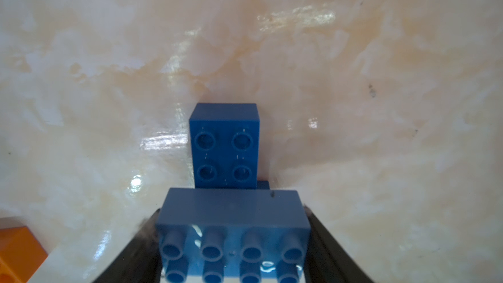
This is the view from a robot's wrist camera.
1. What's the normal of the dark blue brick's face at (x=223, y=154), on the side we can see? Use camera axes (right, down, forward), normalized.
x=0.10, y=0.43, z=-0.90
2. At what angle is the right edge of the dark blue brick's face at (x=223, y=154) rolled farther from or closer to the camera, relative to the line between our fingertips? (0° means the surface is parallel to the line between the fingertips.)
0°
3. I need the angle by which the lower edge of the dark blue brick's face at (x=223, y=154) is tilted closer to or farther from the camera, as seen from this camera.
29° farther
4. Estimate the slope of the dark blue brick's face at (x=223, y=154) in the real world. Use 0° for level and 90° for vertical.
5°
